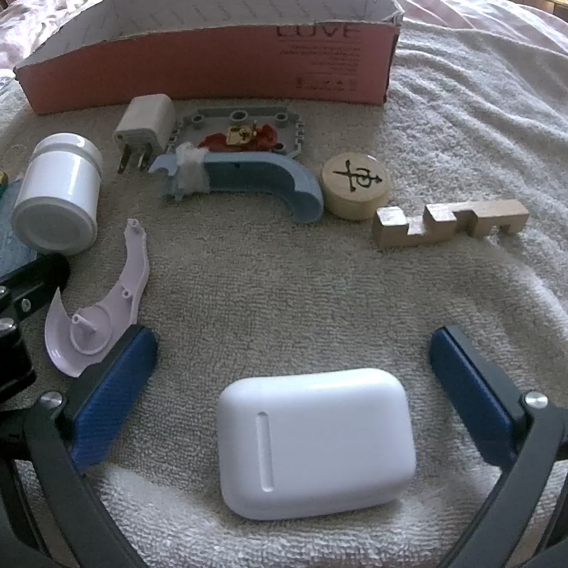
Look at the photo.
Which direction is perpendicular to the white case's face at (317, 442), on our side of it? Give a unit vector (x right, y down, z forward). x=0.00, y=-0.44, z=-0.90
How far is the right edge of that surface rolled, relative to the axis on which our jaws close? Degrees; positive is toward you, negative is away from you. -1
